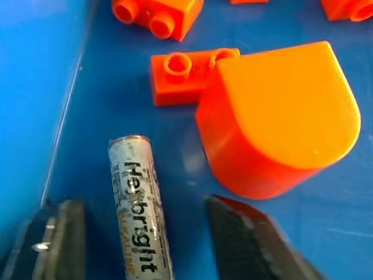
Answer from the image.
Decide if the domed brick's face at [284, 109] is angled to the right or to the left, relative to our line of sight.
right
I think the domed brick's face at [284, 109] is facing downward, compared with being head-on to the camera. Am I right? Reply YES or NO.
NO
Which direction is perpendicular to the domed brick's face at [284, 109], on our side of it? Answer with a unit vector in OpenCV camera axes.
[0.19, -0.43, -0.88]
